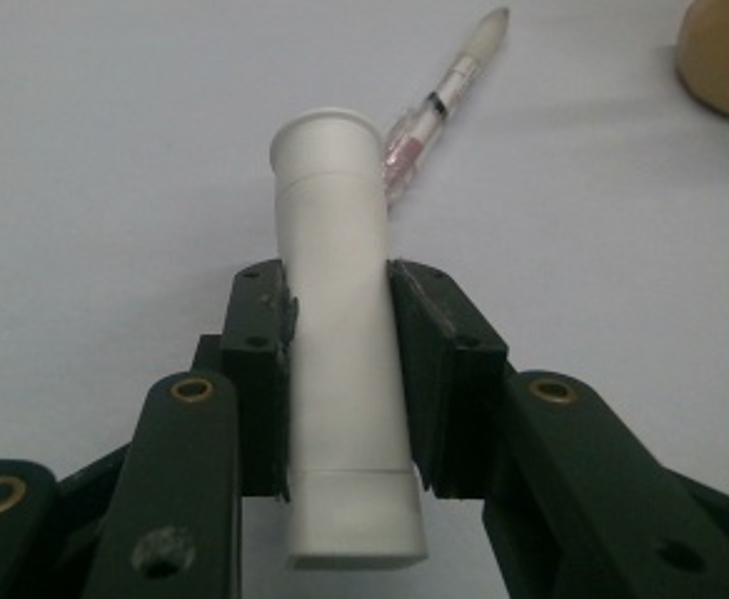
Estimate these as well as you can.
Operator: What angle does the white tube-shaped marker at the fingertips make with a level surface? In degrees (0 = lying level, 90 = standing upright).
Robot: 14 degrees.
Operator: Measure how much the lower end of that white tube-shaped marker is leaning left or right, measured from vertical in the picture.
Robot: 4 degrees right.
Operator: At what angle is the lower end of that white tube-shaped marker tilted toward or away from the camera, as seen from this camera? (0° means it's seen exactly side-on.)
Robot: 21 degrees toward.
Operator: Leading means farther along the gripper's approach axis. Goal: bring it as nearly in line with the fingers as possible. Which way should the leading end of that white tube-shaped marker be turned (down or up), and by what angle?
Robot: Turn it 51 degrees down.
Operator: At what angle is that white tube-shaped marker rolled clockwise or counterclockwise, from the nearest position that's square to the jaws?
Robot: 2 degrees counterclockwise.
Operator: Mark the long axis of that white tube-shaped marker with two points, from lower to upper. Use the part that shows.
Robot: (x=356, y=562) and (x=323, y=110)
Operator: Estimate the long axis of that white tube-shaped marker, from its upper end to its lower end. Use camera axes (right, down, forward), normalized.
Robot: (0.09, 0.93, -0.35)
